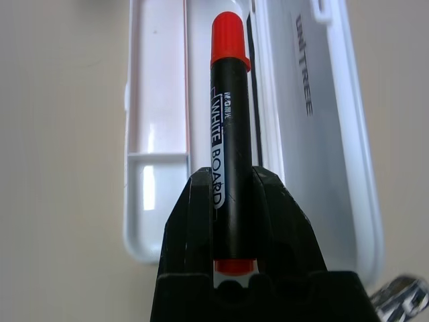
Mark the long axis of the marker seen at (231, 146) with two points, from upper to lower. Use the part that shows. (228, 12) and (234, 275)
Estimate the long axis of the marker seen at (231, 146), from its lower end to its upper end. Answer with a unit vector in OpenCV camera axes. x=-0.01, y=-0.96, z=0.27
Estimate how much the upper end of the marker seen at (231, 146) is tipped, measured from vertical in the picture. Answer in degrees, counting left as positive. 1
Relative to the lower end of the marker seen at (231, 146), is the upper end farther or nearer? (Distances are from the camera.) Farther.
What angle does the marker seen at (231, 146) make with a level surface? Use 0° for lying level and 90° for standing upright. 4°.
